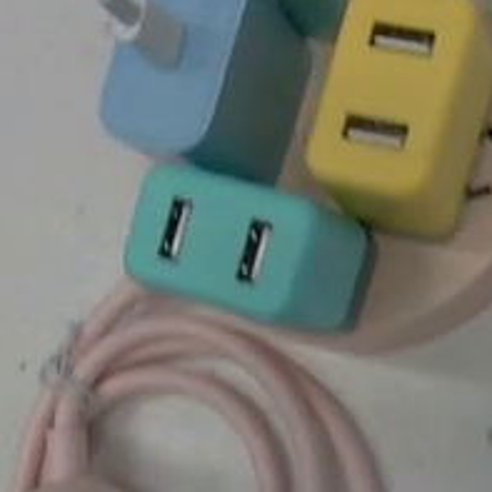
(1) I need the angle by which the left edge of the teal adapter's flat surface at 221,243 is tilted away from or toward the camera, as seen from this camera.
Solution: away by 23 degrees
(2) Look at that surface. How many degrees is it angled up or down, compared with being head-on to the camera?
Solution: up by 7 degrees
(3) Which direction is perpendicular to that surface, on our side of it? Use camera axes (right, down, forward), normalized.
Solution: [-0.36, -0.12, -0.93]
